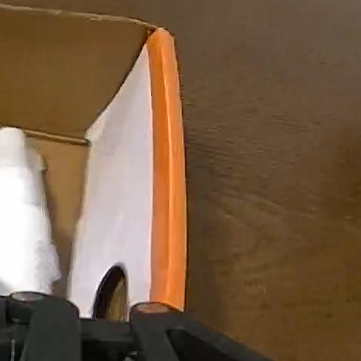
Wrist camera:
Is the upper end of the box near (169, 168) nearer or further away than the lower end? further away
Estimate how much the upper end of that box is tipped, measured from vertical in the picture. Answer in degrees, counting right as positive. -1
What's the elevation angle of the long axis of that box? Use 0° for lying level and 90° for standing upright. 0°
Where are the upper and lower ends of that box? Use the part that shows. (160, 29) and (166, 308)
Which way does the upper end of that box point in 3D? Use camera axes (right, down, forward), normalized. x=-0.03, y=-0.81, z=0.58
